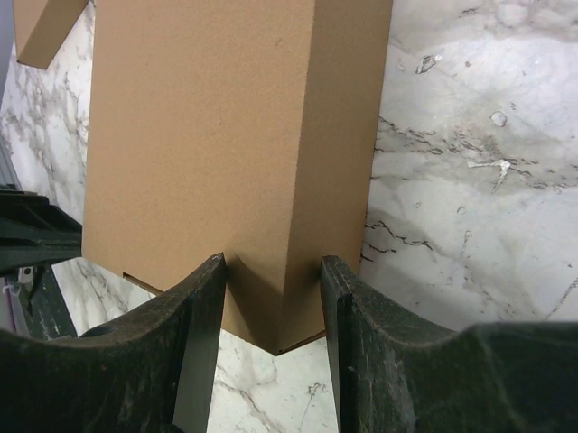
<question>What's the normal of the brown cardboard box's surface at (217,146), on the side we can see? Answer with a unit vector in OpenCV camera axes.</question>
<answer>[-0.62, 0.00, -0.79]</answer>
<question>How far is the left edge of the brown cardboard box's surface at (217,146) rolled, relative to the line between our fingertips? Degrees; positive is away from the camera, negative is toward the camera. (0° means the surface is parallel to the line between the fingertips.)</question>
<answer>39</answer>
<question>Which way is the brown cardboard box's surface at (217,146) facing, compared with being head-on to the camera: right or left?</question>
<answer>left</answer>
